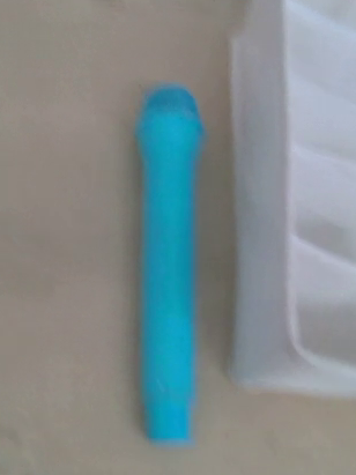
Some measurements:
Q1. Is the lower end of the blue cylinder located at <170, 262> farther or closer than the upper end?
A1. Closer.

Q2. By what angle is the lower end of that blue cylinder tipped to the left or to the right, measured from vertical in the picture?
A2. 0 deg.

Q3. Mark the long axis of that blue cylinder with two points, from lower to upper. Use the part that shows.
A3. <169, 444> and <171, 86>

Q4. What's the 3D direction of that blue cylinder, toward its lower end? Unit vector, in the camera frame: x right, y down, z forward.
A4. (0.00, 0.94, -0.35)

